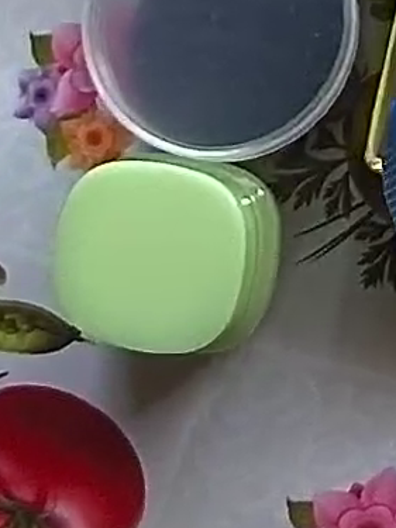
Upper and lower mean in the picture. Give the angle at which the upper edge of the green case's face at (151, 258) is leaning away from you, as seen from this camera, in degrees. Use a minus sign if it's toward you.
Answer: -3
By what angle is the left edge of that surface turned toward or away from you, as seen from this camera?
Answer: away from me by 15°
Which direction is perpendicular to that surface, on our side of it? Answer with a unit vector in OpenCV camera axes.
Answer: x=-0.21, y=0.05, z=-0.98
